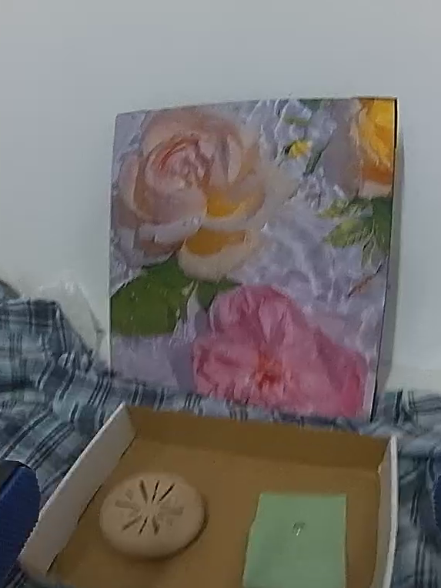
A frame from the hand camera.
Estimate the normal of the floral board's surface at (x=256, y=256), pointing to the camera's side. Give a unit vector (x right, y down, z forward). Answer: [-0.44, 0.12, -0.89]
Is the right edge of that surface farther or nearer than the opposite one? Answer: Nearer.
